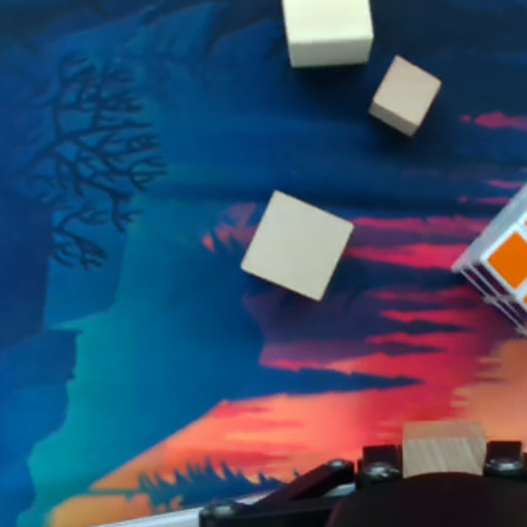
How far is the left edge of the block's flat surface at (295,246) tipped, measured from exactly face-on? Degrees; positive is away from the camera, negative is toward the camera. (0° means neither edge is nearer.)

2

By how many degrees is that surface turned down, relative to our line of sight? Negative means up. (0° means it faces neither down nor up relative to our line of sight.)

-2

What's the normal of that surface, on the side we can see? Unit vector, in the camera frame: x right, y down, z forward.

x=-0.07, y=-0.01, z=-1.00

